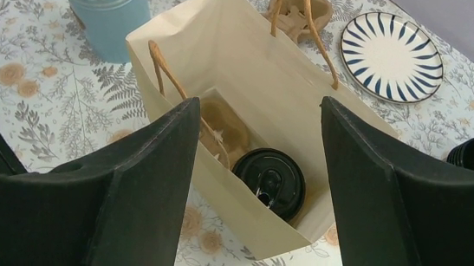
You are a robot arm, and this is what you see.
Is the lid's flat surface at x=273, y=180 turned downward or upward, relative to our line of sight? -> Up.
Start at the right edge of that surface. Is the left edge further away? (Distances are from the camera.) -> No.
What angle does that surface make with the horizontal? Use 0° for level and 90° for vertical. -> 3 degrees.
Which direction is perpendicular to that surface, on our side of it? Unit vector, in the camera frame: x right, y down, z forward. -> [0.13, -0.36, -0.92]
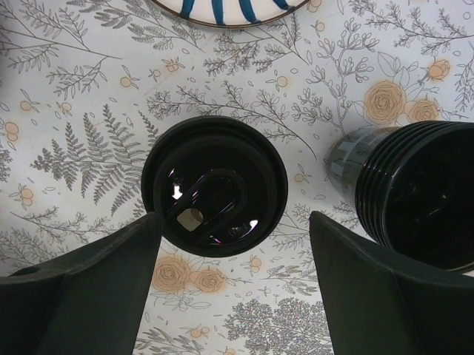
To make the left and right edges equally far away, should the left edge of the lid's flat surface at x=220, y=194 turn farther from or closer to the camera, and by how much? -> Turn it farther from the camera by 1 degree.
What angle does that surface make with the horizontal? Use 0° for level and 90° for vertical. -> 1 degree.
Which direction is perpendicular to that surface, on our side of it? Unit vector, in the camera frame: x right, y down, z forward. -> [0.08, 0.25, -0.97]
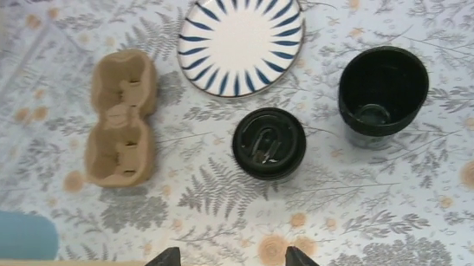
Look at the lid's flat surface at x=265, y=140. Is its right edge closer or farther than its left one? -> Closer.
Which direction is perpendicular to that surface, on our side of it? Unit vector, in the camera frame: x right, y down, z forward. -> [-0.22, -0.31, -0.92]
